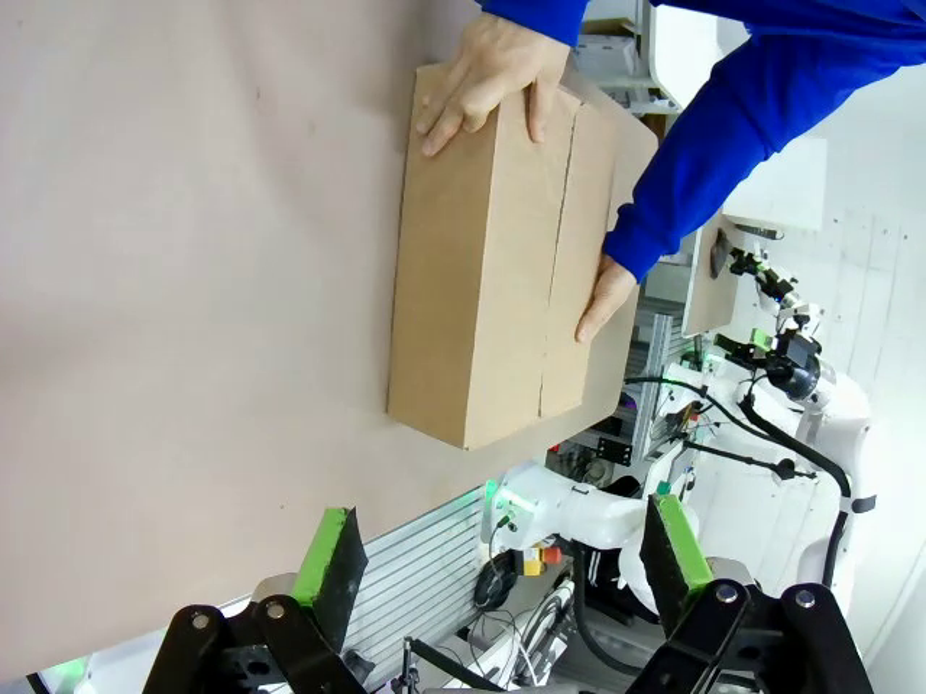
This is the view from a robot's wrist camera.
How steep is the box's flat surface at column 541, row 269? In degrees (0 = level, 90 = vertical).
1 degree

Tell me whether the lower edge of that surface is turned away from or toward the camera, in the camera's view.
away

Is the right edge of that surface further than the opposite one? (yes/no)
yes

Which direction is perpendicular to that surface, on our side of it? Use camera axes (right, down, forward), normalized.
[0.77, 0.22, -0.59]

